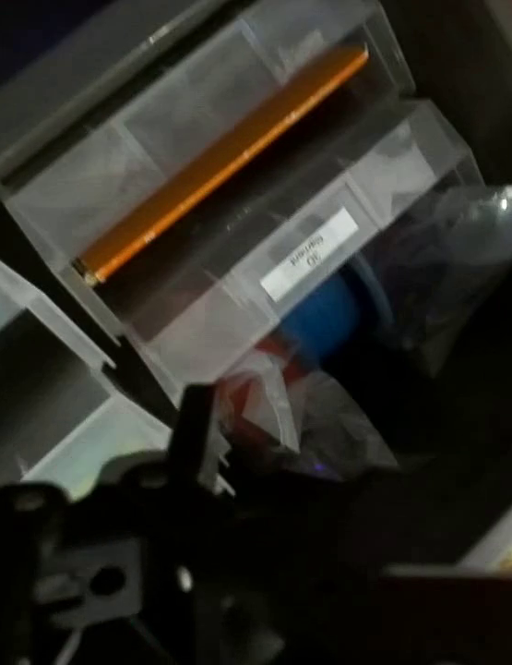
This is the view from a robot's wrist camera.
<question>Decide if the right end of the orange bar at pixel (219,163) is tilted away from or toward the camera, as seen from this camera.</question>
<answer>away</answer>
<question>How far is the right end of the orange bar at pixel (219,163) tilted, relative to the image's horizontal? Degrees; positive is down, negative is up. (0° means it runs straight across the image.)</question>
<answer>-39</answer>
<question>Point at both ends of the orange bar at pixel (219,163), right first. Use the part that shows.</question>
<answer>(364,44) and (81,276)</answer>
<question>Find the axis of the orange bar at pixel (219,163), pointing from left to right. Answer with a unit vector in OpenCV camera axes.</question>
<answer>(0.75, -0.65, 0.10)</answer>
